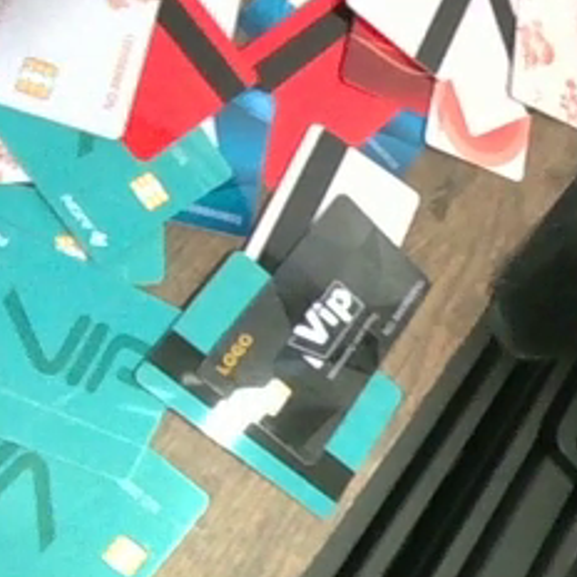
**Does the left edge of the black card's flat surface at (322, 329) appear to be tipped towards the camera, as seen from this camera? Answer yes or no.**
yes

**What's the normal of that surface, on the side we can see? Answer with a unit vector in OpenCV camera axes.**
[0.48, -0.10, -0.87]

